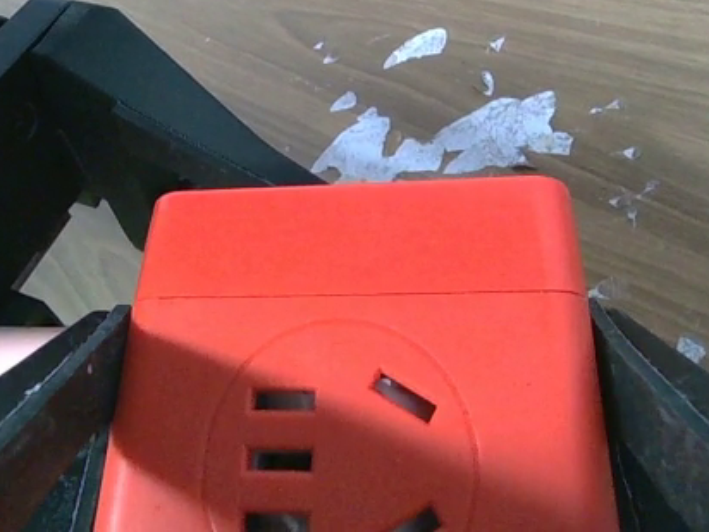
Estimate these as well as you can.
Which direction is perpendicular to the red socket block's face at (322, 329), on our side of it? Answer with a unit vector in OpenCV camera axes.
(-0.16, -0.32, -0.93)
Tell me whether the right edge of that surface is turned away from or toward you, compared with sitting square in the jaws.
toward me
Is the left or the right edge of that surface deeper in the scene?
the left edge
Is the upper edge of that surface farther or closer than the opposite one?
farther
